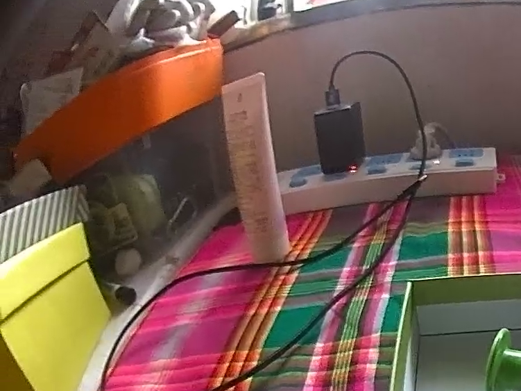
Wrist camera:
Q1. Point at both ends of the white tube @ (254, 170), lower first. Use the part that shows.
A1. (272, 263) and (245, 76)

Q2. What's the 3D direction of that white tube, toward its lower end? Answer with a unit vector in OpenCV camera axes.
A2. [0.24, 0.95, 0.21]

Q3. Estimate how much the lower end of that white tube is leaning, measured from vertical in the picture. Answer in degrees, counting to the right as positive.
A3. 8

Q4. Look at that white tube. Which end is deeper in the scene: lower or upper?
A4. lower

